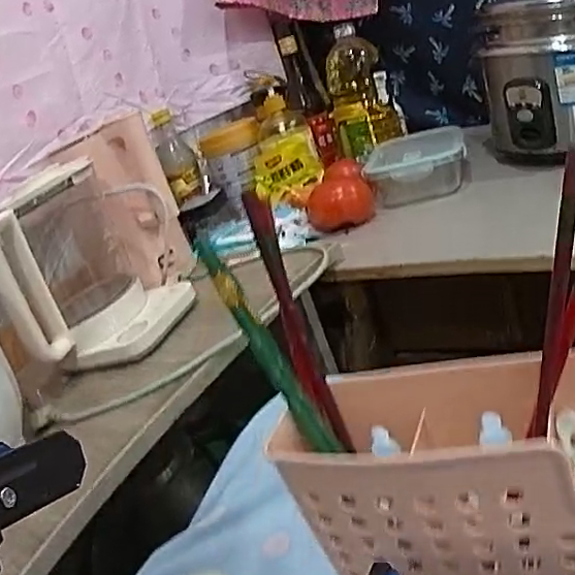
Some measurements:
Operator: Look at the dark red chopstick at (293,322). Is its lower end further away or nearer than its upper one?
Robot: Further away
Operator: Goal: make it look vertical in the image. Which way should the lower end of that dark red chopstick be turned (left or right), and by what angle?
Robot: Turn it 19 deg left
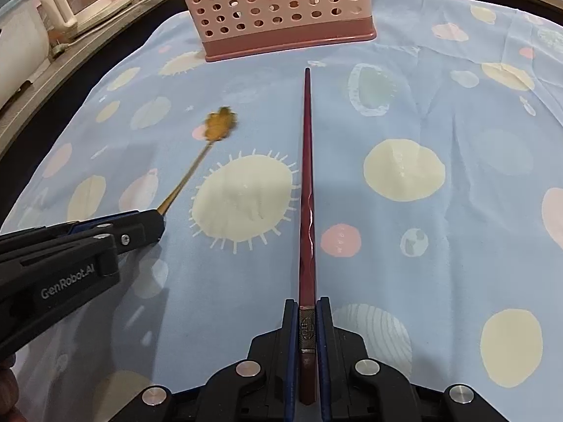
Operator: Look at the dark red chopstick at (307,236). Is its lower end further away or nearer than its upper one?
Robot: Nearer
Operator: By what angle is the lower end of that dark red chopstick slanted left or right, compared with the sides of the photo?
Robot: 0 deg
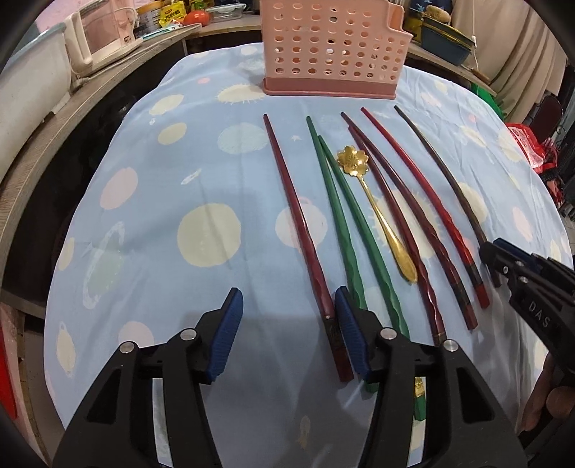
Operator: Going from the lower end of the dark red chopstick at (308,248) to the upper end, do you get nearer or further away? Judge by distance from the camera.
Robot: Further away
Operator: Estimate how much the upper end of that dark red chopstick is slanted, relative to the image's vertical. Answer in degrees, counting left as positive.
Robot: 17
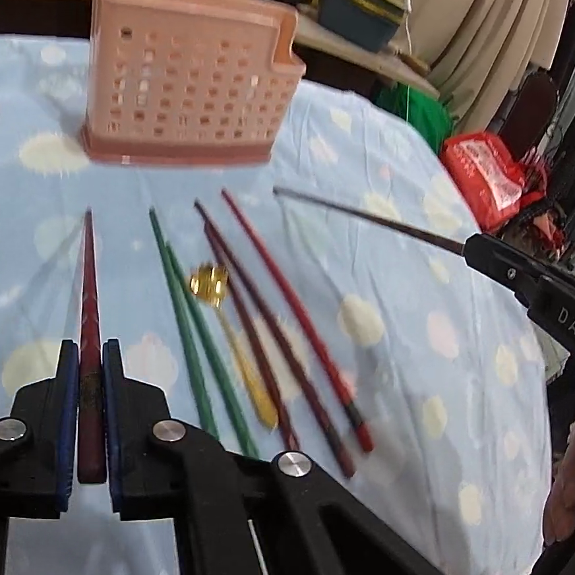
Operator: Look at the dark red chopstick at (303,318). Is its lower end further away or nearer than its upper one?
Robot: Nearer
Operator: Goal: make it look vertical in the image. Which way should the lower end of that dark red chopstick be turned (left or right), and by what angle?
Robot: Turn it 29 deg left
